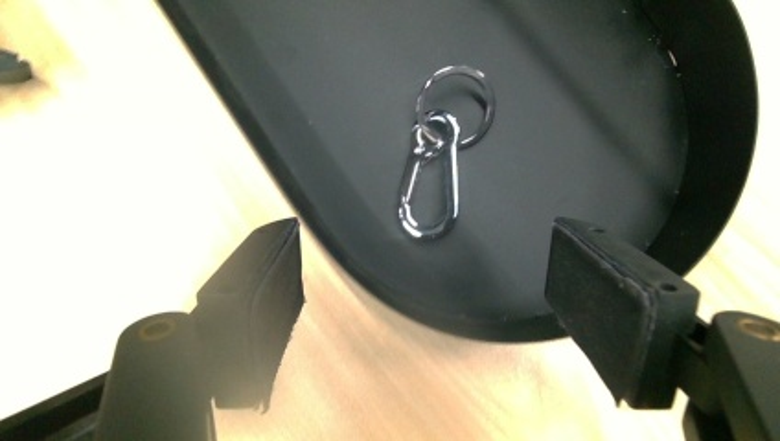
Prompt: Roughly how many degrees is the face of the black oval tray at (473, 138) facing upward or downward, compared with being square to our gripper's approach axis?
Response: 20° up

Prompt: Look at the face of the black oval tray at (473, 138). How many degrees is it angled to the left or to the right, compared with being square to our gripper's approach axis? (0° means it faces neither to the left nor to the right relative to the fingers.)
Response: 3° left

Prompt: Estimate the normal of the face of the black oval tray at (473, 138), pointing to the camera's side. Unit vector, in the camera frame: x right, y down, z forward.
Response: [-0.04, -0.04, -1.00]

